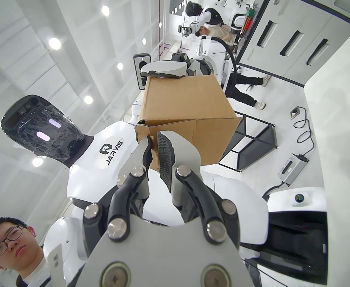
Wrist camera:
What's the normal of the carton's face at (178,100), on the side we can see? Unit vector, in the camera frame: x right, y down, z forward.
(0.05, -0.60, -0.80)
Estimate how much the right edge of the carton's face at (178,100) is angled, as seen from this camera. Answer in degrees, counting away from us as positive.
7
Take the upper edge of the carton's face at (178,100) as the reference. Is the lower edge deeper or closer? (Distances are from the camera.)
closer
